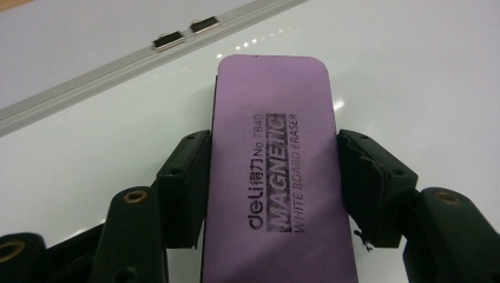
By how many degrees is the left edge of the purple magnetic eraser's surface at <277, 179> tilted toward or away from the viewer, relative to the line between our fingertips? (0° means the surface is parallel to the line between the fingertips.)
Toward by 2°
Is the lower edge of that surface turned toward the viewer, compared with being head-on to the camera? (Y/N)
Y
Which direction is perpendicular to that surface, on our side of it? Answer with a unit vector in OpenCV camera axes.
(0.03, -0.41, -0.91)
